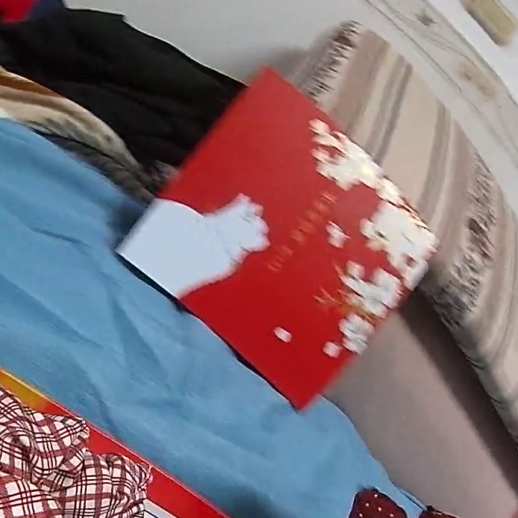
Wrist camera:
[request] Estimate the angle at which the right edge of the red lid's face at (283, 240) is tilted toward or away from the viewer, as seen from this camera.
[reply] Away by 17 degrees
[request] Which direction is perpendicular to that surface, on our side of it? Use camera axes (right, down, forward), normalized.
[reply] x=0.24, y=0.08, z=-0.97
